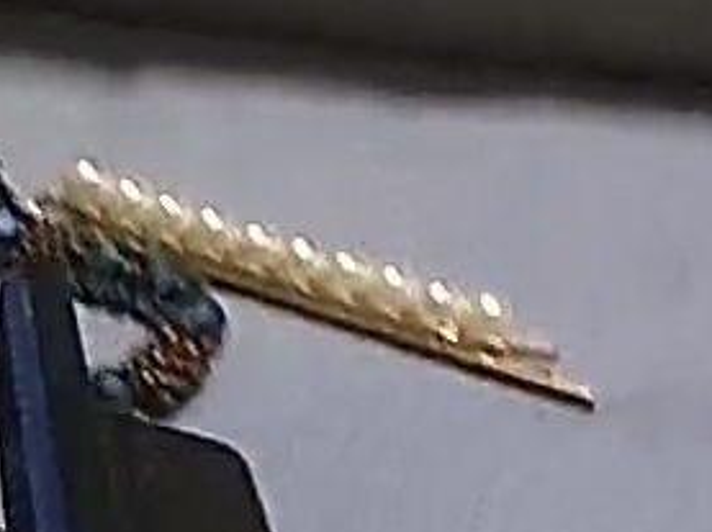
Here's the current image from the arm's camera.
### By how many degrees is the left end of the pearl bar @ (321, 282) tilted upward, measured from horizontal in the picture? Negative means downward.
20

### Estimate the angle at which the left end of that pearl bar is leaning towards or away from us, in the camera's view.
Away by 14 deg.

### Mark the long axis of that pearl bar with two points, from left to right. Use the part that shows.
(43, 179) and (599, 379)

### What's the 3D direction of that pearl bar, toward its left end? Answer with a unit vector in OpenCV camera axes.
[-0.92, -0.33, 0.22]

